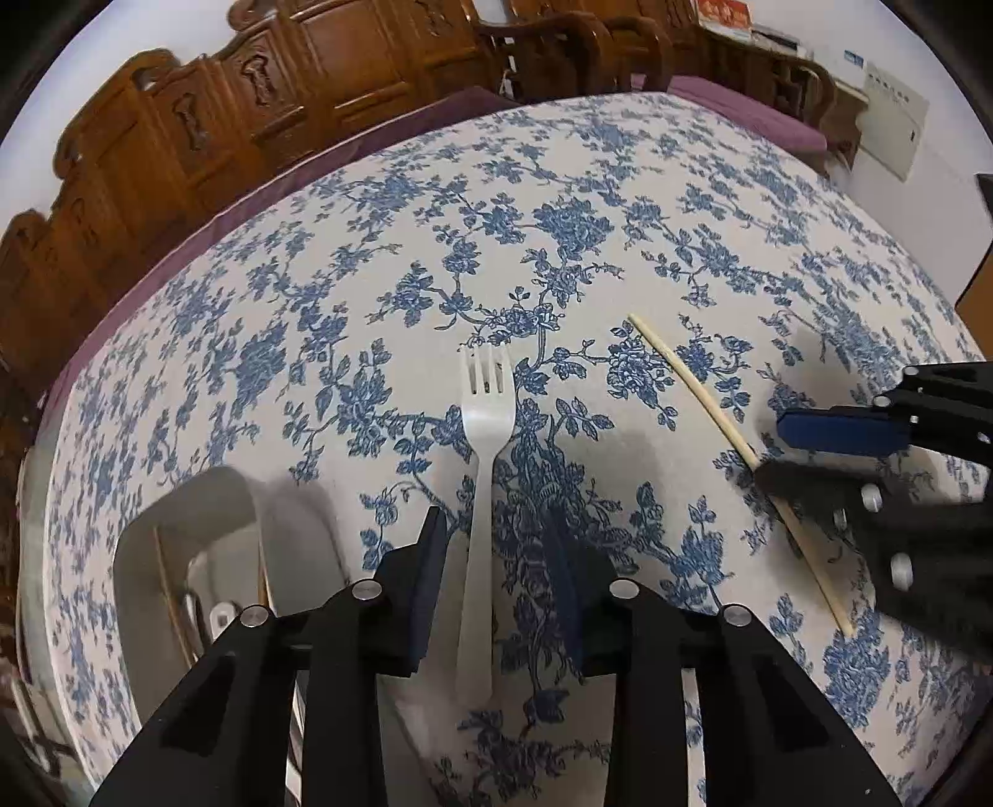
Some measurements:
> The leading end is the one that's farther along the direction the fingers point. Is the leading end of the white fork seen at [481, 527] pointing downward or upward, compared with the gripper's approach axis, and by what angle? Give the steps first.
Ends: upper [493, 344]; lower [471, 708]
Axis, lower to upper (right, down, forward): (0.05, -0.89, 0.46)
Fingers: (-0.01, -0.22, 0.98)
Result: upward by 50°
